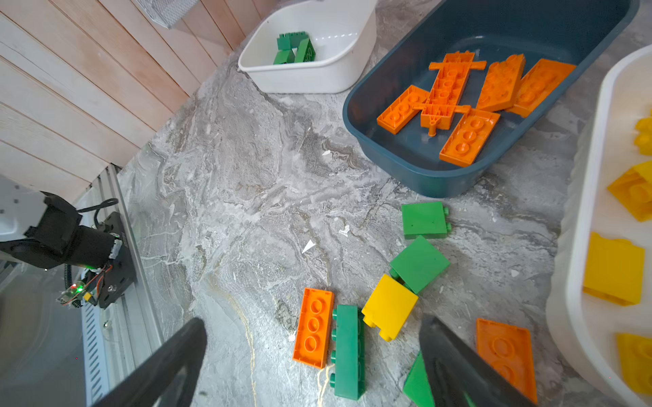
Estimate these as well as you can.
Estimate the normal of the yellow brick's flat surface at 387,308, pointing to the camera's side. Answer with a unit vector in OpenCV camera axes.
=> [-0.34, -0.45, -0.82]
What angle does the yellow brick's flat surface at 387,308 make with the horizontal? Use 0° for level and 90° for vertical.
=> 2 deg
